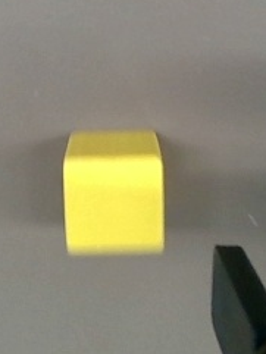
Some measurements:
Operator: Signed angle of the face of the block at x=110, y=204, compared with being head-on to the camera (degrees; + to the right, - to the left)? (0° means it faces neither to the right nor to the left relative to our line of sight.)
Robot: -3
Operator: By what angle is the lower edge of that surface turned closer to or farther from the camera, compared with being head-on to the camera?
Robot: farther from the camera by 26 degrees
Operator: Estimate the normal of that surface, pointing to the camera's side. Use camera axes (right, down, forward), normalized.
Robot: x=-0.01, y=0.40, z=-0.92
